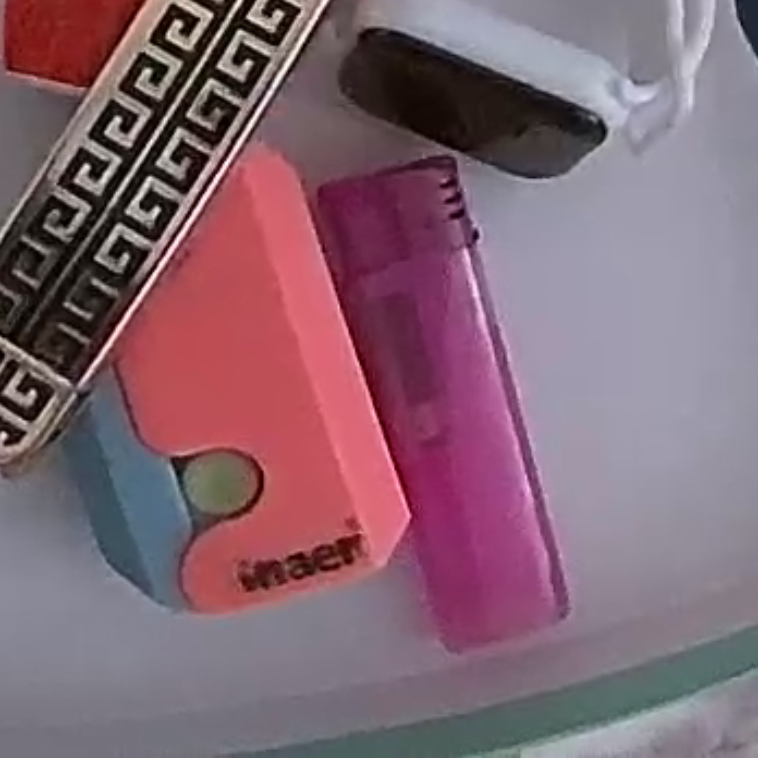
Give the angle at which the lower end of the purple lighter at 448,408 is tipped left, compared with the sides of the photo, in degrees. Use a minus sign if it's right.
-16

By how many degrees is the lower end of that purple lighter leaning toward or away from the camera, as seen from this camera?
away by 16°

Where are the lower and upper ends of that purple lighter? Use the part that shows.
516,642 and 378,168

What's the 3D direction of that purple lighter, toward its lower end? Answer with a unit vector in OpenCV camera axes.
x=0.27, y=0.94, z=0.23

